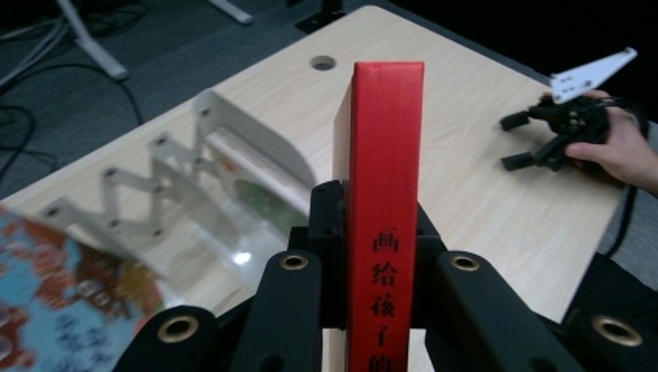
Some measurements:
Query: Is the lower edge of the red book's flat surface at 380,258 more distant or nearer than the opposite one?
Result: more distant
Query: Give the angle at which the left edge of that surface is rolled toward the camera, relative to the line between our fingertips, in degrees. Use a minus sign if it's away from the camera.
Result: 1
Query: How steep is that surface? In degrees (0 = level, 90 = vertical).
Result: 44°
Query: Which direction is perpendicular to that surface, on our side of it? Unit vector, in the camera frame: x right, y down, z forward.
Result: (0.02, 0.15, -0.99)
